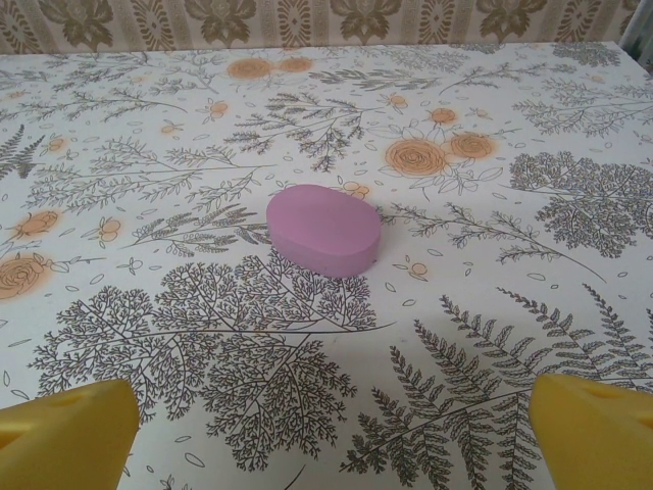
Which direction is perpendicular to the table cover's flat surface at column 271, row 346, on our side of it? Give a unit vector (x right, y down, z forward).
x=-0.02, y=-0.65, z=-0.76
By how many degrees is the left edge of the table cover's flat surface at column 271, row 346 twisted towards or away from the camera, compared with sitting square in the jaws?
0 deg
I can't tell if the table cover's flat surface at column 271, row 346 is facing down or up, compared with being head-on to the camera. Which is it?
up
